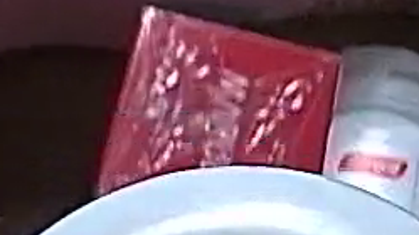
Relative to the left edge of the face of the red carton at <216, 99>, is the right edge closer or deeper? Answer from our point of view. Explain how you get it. Normal (right, down, forward): [0.14, -0.37, -0.92]
Result: Deeper.
